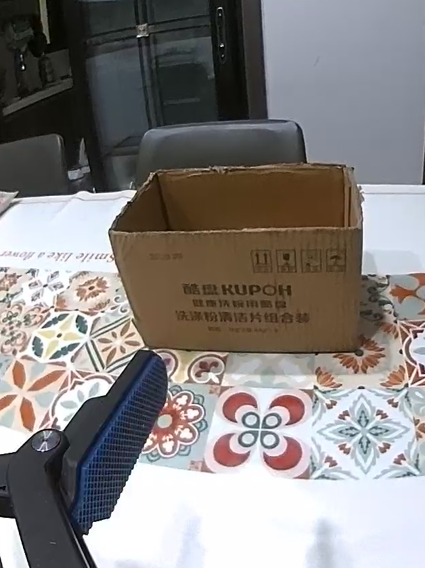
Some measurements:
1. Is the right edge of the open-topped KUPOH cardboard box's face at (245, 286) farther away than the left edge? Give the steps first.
Normal (right, down, forward): (-0.21, 0.62, -0.75)
Result: no
